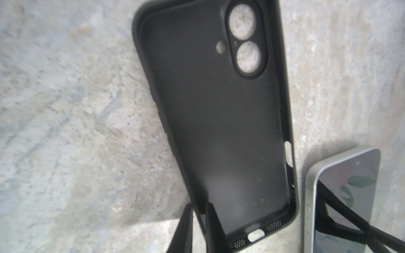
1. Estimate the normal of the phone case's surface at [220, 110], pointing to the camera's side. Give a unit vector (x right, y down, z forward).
x=0.25, y=0.16, z=-0.95
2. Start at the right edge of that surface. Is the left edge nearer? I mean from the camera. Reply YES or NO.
YES
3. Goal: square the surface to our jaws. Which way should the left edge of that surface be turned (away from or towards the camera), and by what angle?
Turn it 12 deg away from the camera
